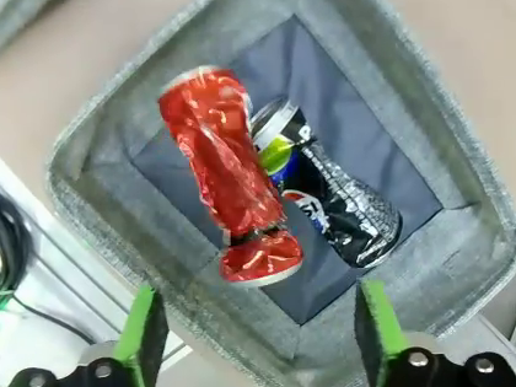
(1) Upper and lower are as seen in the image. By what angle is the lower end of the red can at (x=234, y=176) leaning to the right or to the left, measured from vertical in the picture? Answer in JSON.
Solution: {"direction": "right", "degrees": 21}
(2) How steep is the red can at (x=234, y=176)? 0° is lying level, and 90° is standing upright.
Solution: 16 deg.
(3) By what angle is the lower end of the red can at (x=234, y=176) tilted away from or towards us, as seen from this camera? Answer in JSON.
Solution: {"direction": "none", "degrees": 0}
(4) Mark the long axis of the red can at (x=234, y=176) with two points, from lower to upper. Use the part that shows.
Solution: (x=274, y=282) and (x=194, y=69)
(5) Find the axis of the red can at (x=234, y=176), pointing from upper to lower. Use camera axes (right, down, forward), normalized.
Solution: (0.35, 0.93, 0.05)
